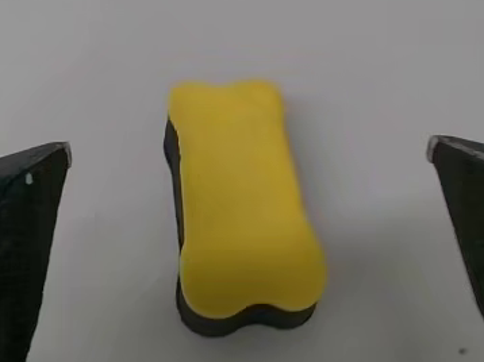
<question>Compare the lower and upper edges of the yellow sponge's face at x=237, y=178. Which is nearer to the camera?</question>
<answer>Lower.</answer>
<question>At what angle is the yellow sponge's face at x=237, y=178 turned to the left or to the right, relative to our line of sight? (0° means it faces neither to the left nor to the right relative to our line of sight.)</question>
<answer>11 degrees right.</answer>
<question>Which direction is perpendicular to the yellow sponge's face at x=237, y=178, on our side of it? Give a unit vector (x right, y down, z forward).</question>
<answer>(0.16, -0.55, -0.82)</answer>
